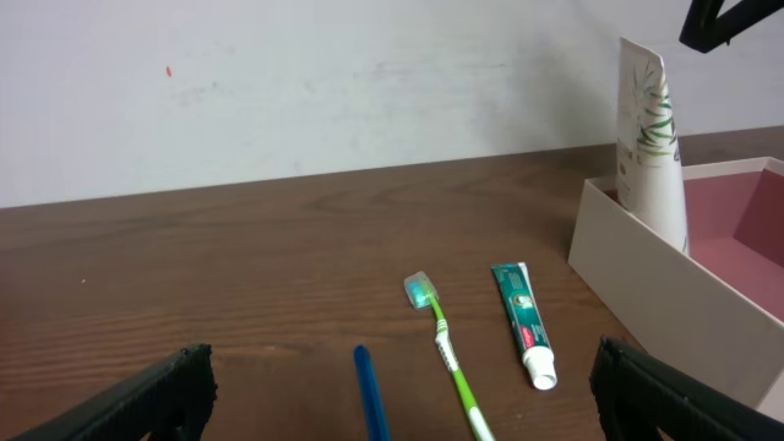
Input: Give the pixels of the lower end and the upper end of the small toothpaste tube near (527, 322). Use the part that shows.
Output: (548, 389) and (507, 261)
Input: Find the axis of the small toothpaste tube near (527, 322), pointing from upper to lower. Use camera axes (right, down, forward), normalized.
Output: x=-0.05, y=0.52, z=-0.85
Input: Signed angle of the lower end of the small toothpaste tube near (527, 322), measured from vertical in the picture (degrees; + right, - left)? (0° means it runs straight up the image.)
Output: 18
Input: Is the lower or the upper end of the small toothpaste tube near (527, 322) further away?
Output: upper
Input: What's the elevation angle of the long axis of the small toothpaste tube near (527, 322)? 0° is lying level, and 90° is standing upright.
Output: 0 deg
